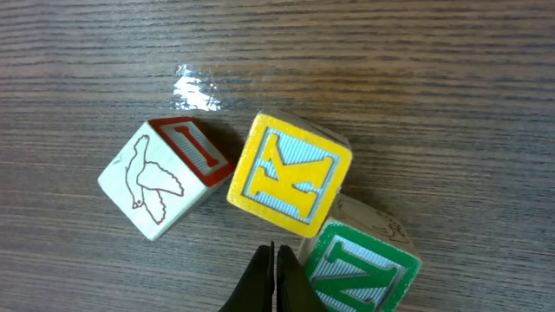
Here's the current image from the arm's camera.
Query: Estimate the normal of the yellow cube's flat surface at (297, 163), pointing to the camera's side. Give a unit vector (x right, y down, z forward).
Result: x=-0.18, y=0.18, z=-0.97
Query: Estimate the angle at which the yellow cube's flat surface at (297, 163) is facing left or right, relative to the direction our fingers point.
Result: Left by 11 degrees
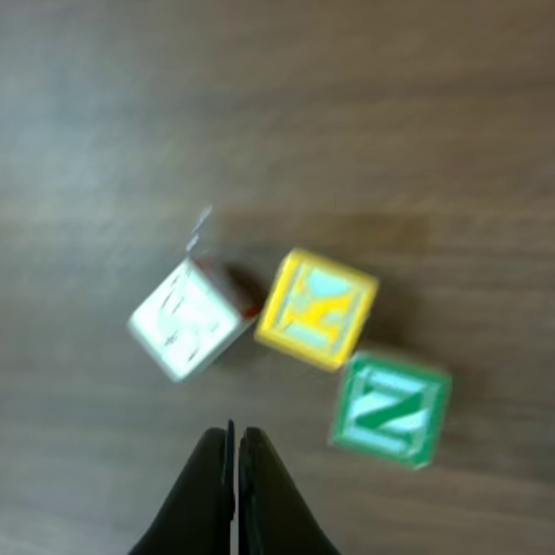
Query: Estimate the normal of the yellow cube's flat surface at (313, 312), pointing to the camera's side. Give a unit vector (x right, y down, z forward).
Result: x=-0.20, y=0.04, z=-0.98
